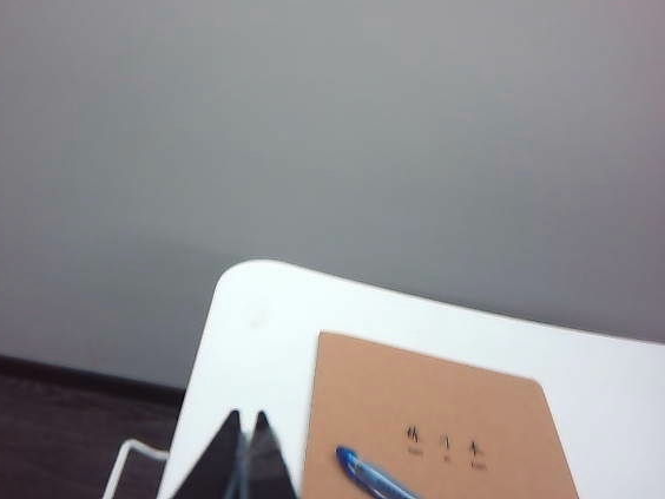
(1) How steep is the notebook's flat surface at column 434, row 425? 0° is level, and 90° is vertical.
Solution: 2 degrees
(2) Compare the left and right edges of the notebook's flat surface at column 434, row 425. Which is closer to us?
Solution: Left
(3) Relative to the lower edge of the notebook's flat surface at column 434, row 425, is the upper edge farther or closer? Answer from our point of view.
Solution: Farther
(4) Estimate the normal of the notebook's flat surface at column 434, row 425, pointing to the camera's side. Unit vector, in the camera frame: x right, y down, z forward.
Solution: (0.23, -0.80, -0.55)
